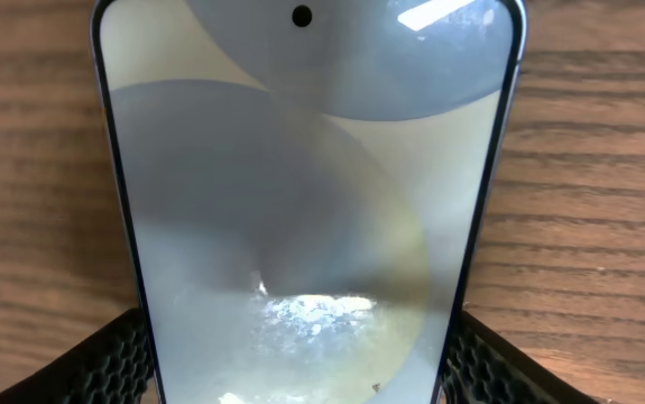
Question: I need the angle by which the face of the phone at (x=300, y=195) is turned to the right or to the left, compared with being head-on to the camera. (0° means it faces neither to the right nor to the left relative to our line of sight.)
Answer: 0 degrees

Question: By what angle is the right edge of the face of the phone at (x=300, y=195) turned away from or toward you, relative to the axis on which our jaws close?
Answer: toward by 2 degrees

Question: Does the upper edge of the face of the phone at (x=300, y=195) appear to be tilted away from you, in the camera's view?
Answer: no

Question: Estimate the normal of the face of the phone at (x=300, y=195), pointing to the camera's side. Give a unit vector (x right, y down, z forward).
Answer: x=0.05, y=0.39, z=-0.92

